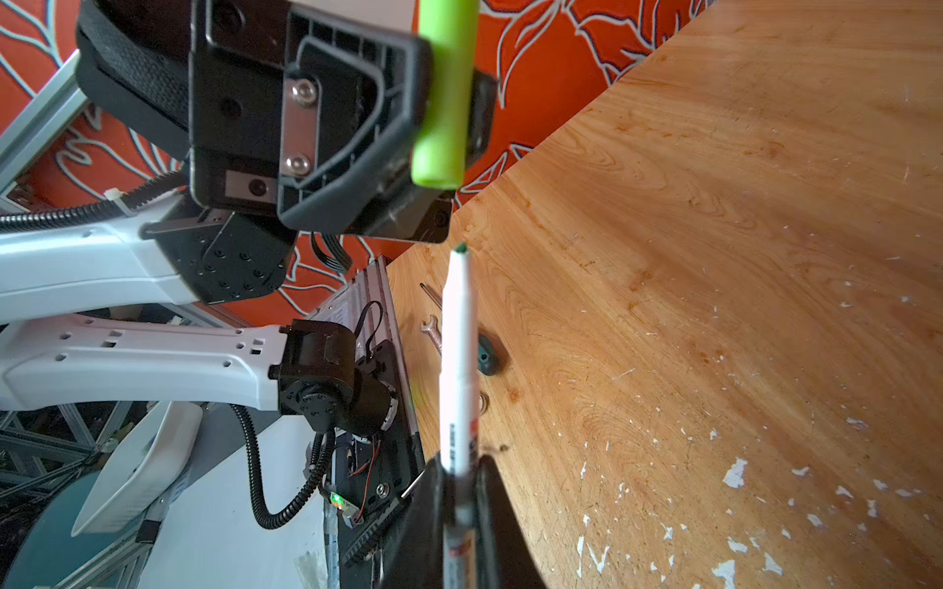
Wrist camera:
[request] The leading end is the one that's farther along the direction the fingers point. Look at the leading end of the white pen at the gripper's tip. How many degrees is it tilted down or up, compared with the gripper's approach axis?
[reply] up by 71 degrees
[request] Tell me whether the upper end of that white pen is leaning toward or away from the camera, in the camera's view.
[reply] toward the camera
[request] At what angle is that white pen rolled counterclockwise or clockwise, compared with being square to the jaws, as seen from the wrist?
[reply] 0 degrees
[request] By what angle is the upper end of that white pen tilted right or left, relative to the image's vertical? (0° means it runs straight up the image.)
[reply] 0 degrees
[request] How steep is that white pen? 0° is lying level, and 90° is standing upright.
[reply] 41 degrees
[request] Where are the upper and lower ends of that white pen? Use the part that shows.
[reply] column 460, row 243 and column 458, row 588
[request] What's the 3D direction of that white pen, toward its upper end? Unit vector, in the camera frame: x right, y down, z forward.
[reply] (0.01, -0.99, -0.16)
